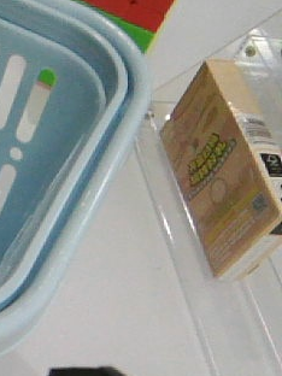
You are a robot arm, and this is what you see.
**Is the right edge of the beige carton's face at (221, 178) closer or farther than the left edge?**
closer

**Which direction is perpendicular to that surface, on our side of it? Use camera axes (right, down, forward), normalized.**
[-0.88, -0.06, -0.47]

